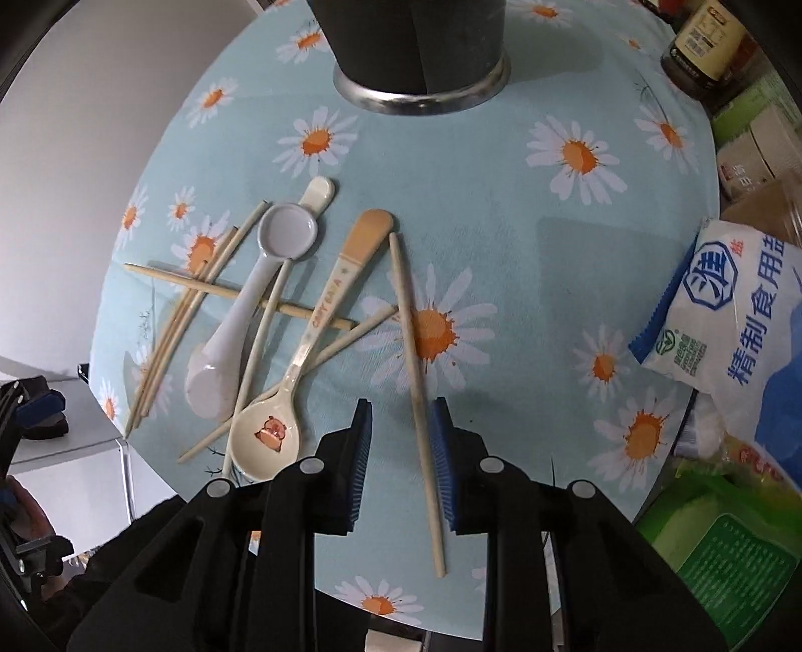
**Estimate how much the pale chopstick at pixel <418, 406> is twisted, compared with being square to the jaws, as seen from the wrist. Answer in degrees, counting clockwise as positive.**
-9

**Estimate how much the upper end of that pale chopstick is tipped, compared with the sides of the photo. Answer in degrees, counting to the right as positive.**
-8

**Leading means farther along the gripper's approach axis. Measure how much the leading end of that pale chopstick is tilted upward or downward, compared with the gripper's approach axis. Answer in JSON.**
{"direction": "up", "degrees": 73}

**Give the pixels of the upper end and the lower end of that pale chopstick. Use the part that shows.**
<393, 232> and <441, 577>

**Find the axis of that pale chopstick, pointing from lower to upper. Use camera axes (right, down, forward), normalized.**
x=-0.14, y=-0.99, z=0.06

